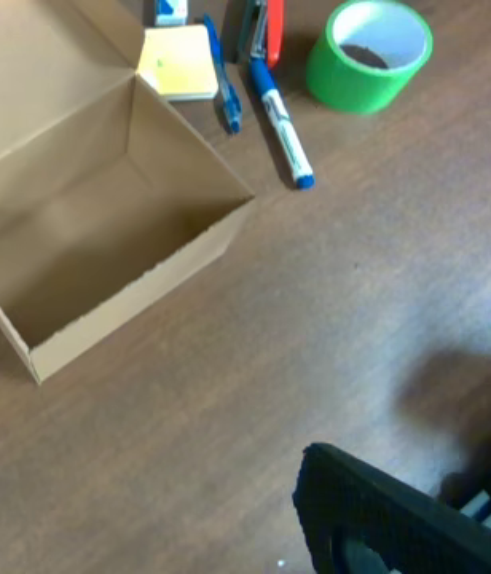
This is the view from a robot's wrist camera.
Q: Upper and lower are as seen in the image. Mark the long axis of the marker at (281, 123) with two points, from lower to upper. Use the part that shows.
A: (309, 187) and (252, 58)
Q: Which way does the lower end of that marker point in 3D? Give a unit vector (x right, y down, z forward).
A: x=0.31, y=0.91, z=-0.27
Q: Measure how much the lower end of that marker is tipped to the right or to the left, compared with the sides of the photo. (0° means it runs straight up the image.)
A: 24° right.
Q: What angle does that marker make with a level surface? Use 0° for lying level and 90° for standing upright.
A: 1°.
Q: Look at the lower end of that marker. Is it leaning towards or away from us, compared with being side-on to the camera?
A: Towards.
